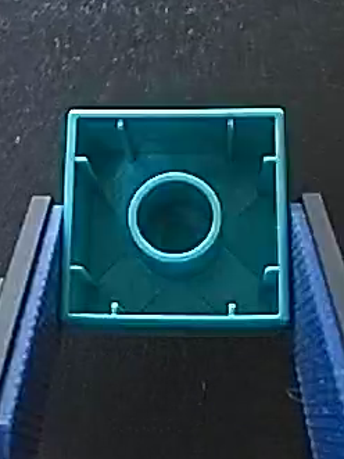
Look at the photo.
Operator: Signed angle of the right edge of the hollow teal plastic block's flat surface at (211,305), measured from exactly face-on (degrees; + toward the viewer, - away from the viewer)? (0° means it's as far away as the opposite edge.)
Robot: 3
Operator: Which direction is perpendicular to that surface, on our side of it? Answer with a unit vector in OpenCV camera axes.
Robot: [-0.09, -0.16, -0.98]
